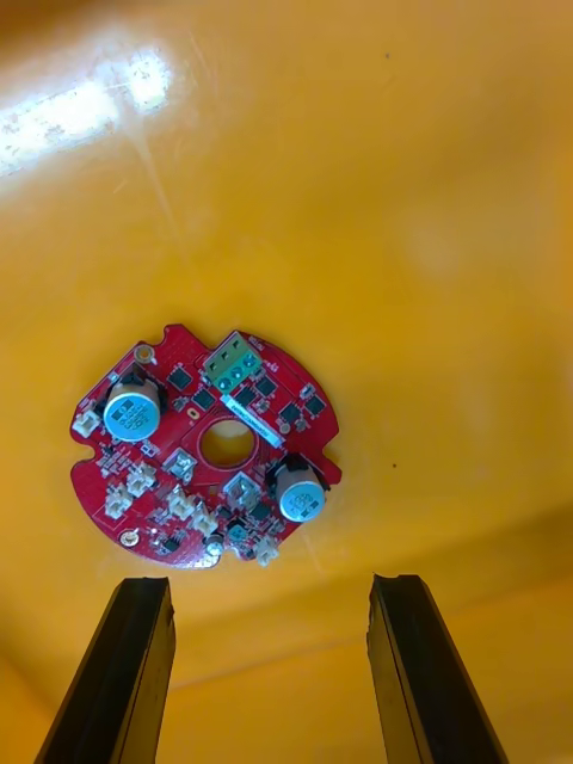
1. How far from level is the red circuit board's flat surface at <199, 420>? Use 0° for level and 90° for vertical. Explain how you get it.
Normal (right, down, forward): [0.18, 0.36, -0.92]
Up: [0.10, 0.44, -0.89]
Result: 6°
